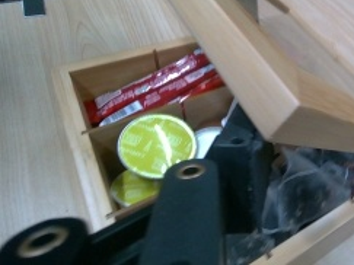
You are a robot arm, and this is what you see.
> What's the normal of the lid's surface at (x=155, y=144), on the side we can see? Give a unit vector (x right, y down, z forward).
[0.11, -0.50, -0.86]
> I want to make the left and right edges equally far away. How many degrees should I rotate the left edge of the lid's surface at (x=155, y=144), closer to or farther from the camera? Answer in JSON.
{"turn": "farther", "degrees": 4}
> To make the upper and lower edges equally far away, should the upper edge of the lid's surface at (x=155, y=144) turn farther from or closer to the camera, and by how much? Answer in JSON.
{"turn": "closer", "degrees": 28}
